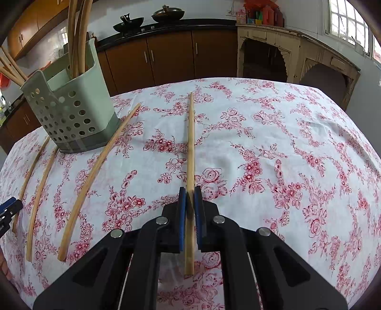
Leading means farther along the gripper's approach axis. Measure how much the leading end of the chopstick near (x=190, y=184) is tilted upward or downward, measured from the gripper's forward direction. 34° up
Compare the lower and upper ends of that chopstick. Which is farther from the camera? Upper
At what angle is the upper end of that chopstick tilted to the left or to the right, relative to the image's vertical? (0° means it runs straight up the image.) 1° right
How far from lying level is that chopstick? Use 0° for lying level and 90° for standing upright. 1°
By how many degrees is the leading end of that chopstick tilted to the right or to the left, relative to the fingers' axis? 1° right
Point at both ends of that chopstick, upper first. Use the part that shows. (x=191, y=92) and (x=189, y=275)
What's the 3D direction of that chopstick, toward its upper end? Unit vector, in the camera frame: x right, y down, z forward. (0.01, -0.75, 0.66)
